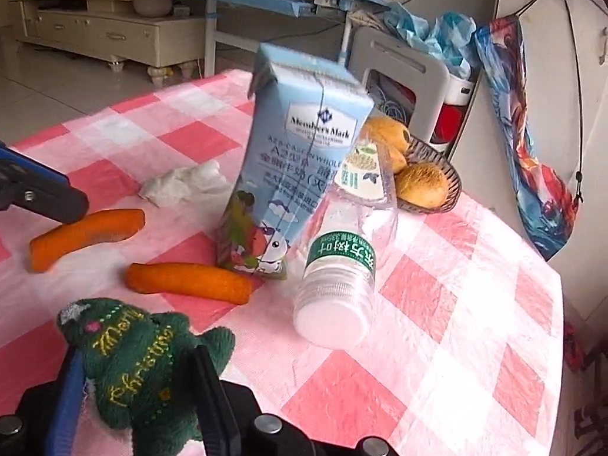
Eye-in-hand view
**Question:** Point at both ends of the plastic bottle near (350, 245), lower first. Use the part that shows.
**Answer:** (319, 345) and (369, 142)

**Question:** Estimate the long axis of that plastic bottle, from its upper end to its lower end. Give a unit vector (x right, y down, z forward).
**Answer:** x=-0.27, y=0.70, z=-0.66

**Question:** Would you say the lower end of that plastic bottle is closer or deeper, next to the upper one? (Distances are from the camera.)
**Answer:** closer

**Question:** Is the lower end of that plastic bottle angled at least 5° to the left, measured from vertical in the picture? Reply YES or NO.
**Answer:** YES

